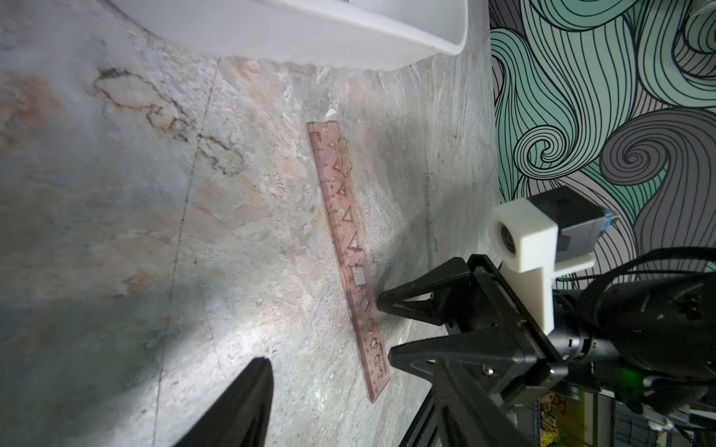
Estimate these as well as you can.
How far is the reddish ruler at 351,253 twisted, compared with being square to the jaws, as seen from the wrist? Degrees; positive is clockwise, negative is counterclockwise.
-13
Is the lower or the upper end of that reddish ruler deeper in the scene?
lower
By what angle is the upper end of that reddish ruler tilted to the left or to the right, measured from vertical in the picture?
left by 12°
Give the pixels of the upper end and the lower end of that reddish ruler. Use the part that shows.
322,120 and 383,399
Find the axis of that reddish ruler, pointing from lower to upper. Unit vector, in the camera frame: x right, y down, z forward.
x=-0.21, y=-0.95, z=-0.23
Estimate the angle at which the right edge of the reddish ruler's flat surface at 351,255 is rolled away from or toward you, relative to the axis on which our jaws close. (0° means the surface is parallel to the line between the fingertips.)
away by 49°
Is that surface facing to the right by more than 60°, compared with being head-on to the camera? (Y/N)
N
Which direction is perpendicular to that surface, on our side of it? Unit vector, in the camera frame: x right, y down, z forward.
x=0.77, y=-0.02, z=-0.64
